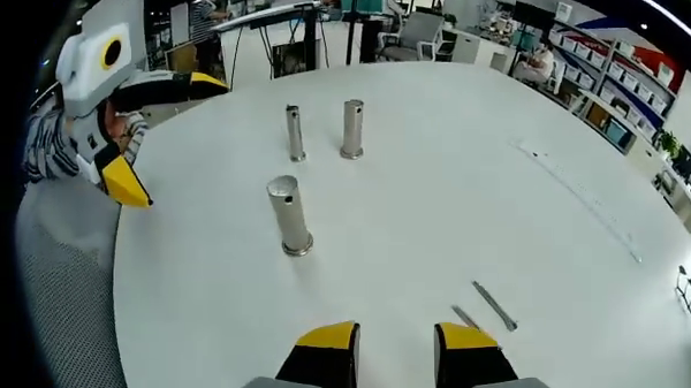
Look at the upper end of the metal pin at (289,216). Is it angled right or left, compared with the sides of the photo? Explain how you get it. Ends: upper (280,176); lower (301,255)
Result: left
